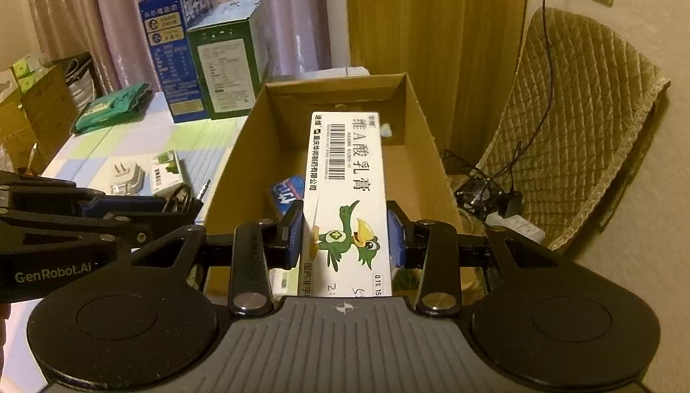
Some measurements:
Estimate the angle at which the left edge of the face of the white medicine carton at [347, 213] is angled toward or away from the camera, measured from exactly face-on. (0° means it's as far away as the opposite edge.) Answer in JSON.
{"direction": "none", "degrees": 0}

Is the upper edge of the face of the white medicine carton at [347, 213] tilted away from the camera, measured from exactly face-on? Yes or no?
yes

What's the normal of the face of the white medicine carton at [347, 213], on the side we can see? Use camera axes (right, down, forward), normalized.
[-0.01, -0.51, -0.86]

